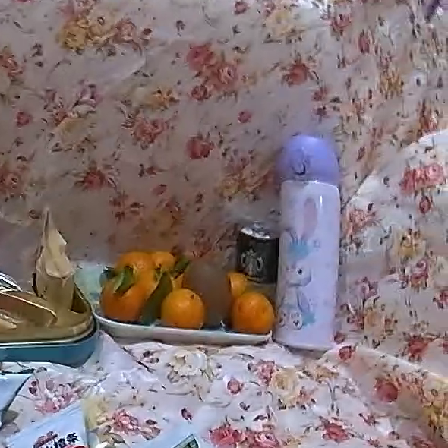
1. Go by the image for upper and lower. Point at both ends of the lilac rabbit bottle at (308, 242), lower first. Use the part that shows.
(303, 349) and (302, 134)
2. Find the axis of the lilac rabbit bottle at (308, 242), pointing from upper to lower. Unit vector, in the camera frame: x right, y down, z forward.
[-0.01, 1.00, -0.08]
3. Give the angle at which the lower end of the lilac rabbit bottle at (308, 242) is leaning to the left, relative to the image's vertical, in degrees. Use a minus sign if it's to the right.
0
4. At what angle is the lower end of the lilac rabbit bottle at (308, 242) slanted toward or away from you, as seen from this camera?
3 degrees toward.
